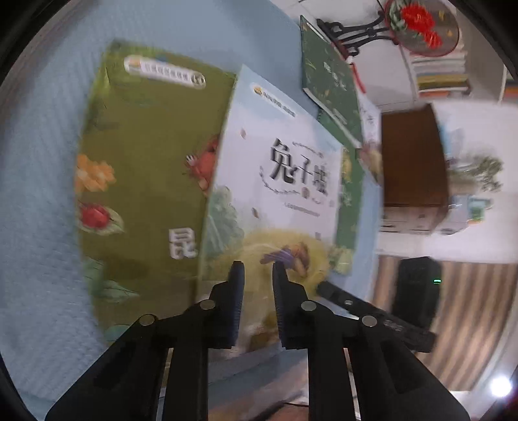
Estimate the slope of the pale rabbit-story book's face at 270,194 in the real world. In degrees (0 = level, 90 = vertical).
2°
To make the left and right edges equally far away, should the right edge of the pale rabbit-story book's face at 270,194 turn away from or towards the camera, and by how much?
Turn it 46° towards the camera
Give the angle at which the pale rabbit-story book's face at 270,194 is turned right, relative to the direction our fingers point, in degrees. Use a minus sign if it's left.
42
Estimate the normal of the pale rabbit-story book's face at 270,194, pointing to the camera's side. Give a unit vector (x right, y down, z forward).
x=0.68, y=0.01, z=-0.73
